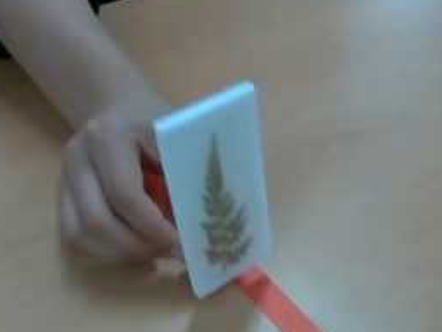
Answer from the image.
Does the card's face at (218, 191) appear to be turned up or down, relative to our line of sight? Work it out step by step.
Normal (right, down, forward): [0.56, 0.42, -0.71]
Result: down

